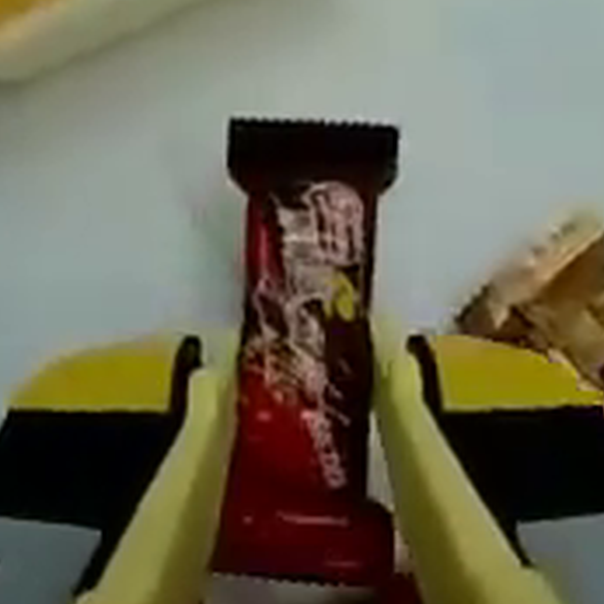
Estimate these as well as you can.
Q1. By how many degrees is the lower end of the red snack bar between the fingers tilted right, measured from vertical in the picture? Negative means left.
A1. -2

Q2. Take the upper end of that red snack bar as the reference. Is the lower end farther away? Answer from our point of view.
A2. No.

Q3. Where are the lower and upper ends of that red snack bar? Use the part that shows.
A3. (297, 581) and (314, 122)

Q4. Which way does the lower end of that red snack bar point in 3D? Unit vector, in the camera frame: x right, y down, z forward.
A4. (-0.04, 0.97, -0.23)

